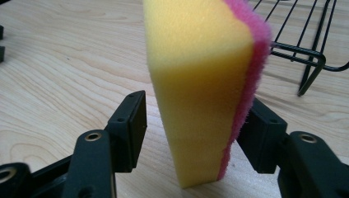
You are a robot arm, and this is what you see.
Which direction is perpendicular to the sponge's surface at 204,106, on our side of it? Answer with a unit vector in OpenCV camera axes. x=0.10, y=0.76, z=-0.64
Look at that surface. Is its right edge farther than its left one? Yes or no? Yes.
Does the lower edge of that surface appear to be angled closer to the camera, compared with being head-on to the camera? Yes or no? No.
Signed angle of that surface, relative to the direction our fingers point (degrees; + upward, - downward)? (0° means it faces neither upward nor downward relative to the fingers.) -32
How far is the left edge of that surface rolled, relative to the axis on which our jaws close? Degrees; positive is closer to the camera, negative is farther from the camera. 6
